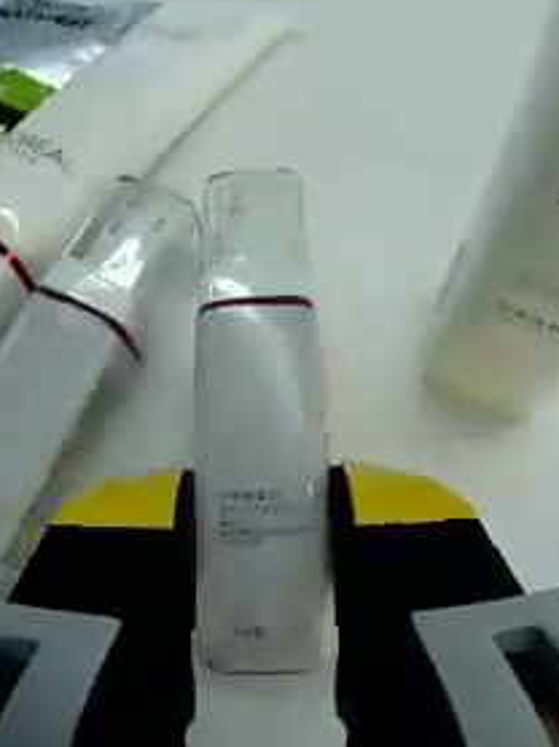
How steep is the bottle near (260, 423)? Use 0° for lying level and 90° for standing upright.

1°

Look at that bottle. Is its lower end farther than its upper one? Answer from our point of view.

no

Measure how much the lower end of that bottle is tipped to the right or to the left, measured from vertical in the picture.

right by 2°

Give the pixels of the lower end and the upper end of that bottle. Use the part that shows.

(268, 672) and (254, 170)

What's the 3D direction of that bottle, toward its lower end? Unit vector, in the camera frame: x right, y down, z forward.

x=0.04, y=0.93, z=-0.36

